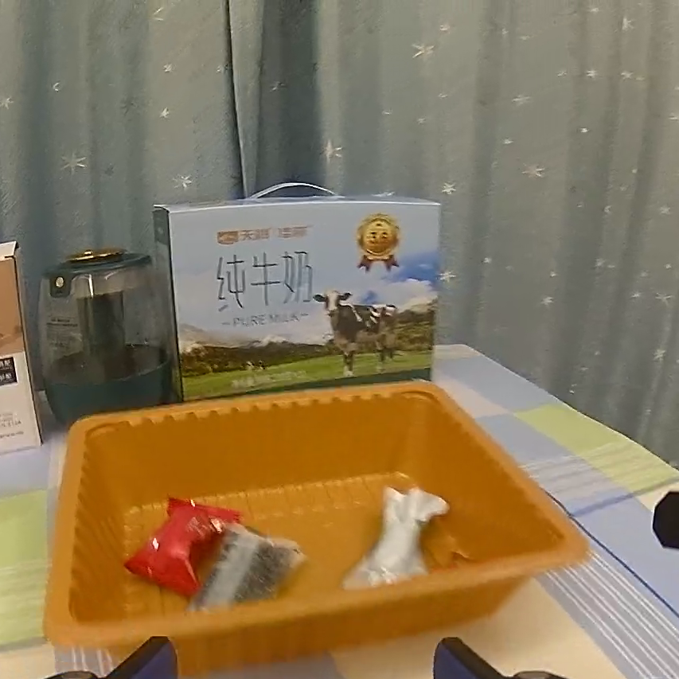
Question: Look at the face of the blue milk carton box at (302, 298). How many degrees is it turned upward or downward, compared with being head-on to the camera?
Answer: downward by 10°

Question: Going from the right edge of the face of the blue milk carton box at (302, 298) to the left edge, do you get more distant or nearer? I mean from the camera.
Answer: nearer

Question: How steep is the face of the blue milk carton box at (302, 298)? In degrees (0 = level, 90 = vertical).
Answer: 87°

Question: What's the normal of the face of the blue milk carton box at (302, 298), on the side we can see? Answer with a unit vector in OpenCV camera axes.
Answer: x=0.39, y=0.24, z=-0.89

